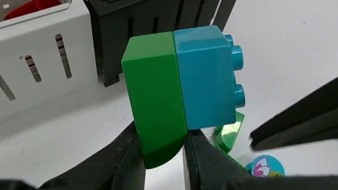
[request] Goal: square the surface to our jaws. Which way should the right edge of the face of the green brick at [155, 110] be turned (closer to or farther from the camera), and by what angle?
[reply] Turn it 1° closer to the camera
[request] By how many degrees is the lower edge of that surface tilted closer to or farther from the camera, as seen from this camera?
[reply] 30° farther from the camera
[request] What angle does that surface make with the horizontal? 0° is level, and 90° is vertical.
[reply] 56°
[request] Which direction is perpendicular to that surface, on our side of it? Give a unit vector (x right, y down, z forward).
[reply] x=-0.01, y=0.45, z=-0.89
